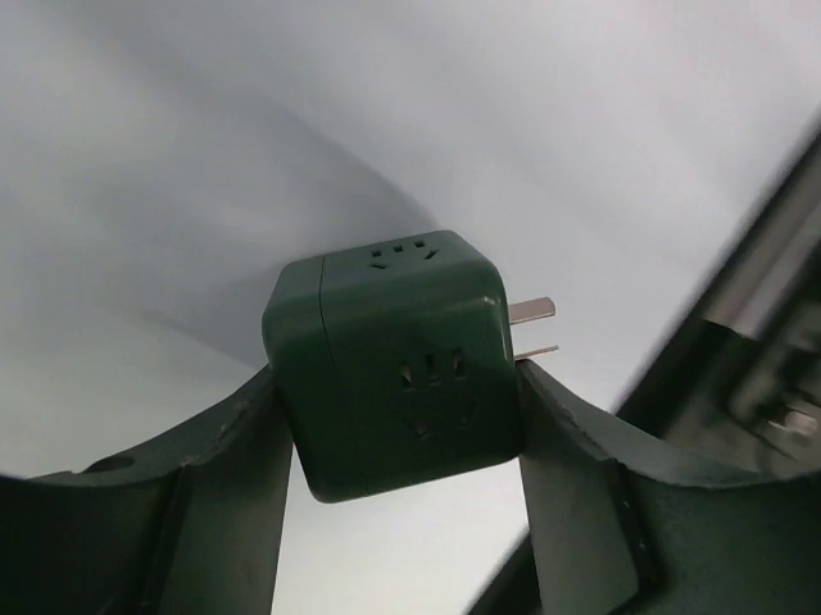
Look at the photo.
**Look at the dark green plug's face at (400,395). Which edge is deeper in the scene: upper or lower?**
lower

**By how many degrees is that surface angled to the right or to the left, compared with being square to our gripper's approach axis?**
7° right

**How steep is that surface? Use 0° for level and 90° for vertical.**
10°

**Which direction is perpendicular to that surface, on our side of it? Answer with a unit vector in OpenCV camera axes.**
x=0.10, y=0.28, z=-0.96

